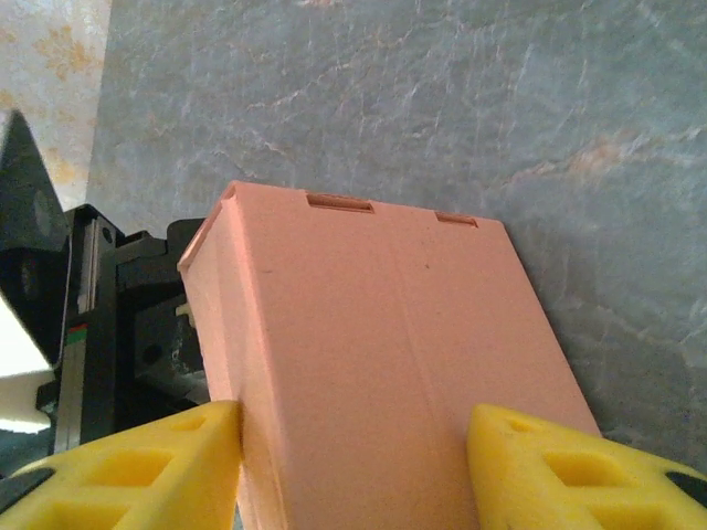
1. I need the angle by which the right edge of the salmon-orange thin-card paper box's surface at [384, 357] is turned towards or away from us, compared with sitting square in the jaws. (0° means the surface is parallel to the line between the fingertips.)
Away from us by 31°.
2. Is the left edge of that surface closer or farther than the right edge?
Closer.
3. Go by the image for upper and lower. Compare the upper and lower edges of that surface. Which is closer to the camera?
The lower edge.
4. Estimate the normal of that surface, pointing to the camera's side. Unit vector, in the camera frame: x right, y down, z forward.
x=0.51, y=-0.47, z=-0.72
